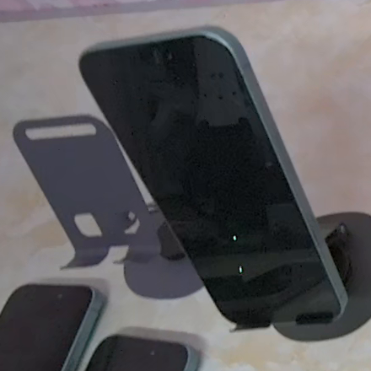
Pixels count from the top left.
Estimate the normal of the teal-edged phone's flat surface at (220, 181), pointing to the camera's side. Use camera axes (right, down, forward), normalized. x=-0.49, y=0.55, z=-0.68
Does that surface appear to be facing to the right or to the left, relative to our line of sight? to the left
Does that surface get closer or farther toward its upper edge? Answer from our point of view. closer
